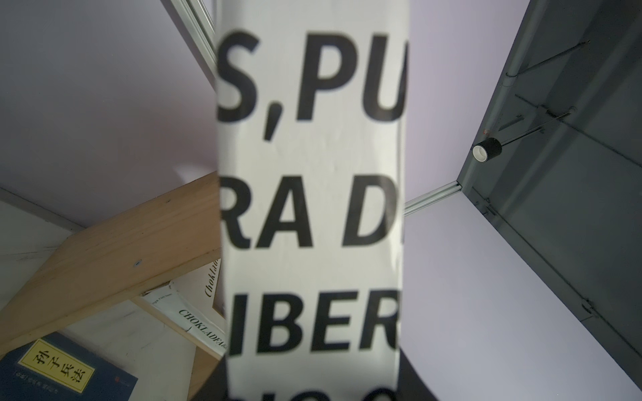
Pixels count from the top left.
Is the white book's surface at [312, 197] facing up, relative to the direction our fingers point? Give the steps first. Normal (right, down, forward): (0.08, 0.12, -0.99)
Fingers: (-0.04, -0.46, 0.89)
Result: yes
